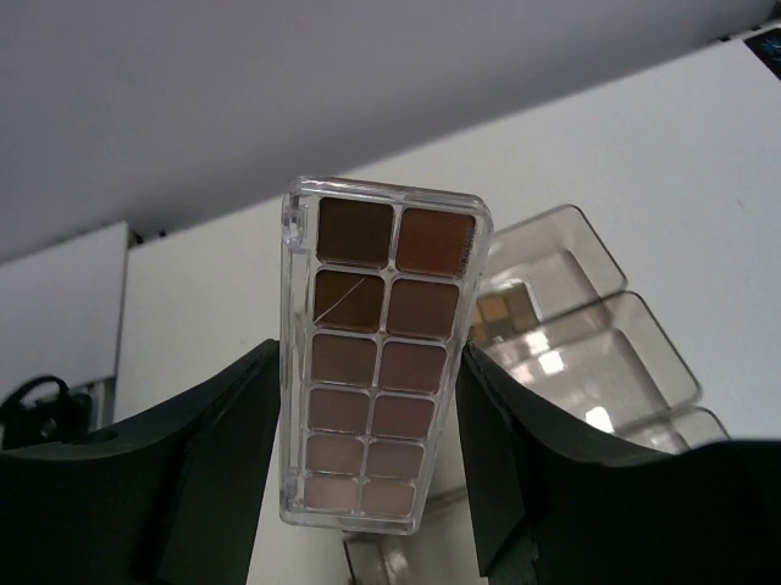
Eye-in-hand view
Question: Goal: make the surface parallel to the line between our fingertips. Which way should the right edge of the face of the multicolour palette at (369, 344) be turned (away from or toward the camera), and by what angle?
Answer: 0 deg

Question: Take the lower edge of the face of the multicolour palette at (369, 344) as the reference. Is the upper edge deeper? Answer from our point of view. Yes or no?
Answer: no

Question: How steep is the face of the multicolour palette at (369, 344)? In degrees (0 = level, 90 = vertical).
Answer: 51 deg

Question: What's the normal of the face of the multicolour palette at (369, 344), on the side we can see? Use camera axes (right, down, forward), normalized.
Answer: x=0.00, y=0.38, z=-0.92

